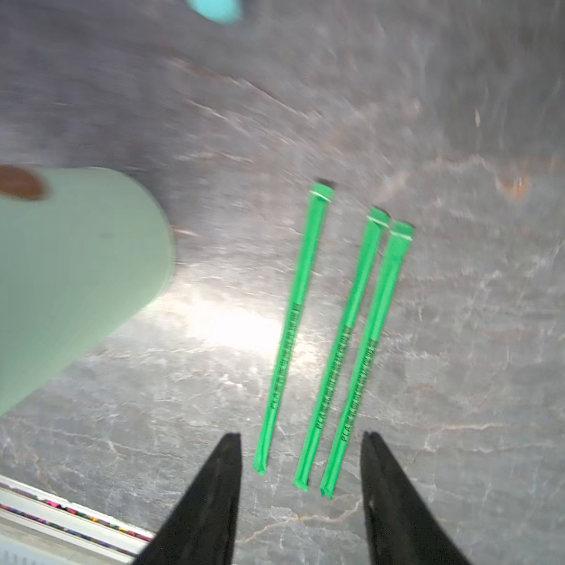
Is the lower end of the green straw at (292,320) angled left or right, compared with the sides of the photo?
Left.
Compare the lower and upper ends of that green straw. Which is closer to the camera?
The upper end.
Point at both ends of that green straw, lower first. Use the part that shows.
(257,472) and (323,184)
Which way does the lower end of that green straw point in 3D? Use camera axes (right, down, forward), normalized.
x=-0.21, y=0.92, z=0.33
